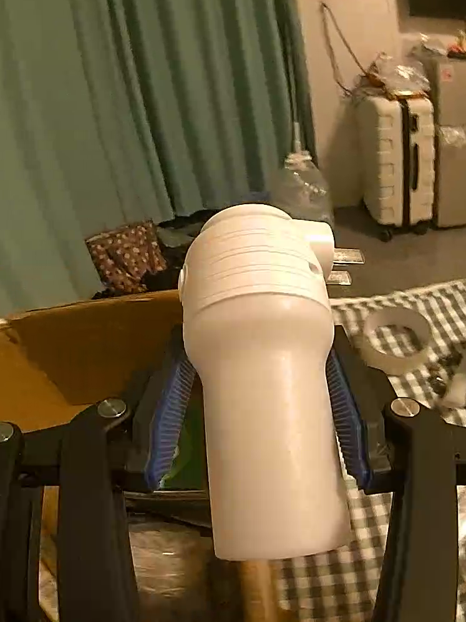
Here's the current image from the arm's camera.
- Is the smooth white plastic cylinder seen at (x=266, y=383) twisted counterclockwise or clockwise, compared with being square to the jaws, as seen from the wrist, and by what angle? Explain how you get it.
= Ends: upper (x=250, y=205); lower (x=283, y=558)
Axis, lower to upper (right, down, forward): x=-0.06, y=-0.95, z=0.31
Fingers: x=0.05, y=-0.44, z=0.90
Result: 7° counterclockwise
